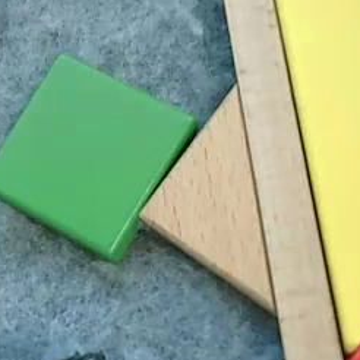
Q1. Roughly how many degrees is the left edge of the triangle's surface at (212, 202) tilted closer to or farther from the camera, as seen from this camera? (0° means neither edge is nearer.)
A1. farther from the camera by 3°

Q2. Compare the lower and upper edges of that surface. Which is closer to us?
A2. the lower edge

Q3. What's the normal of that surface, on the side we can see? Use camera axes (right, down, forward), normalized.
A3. (-0.10, -0.30, -0.95)

